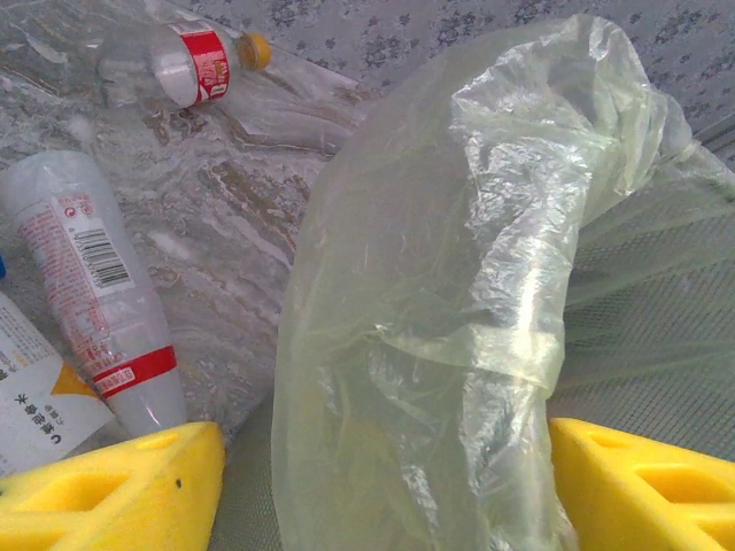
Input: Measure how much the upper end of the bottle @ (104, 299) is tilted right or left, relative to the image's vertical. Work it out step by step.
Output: Ends: upper (40, 152); lower (163, 433)
Result: left by 24°
